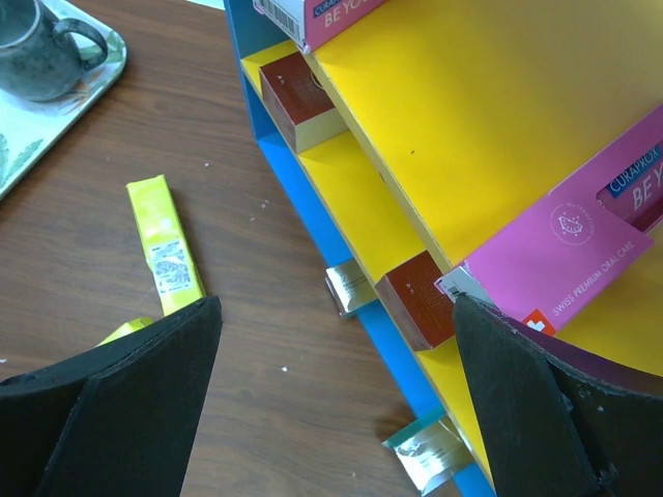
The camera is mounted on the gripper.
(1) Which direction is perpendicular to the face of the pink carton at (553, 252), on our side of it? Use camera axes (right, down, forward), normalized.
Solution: x=0.06, y=-0.34, z=-0.94
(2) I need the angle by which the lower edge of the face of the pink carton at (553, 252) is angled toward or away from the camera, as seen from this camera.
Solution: toward by 23 degrees
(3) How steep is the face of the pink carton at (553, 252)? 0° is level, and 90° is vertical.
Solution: 4 degrees
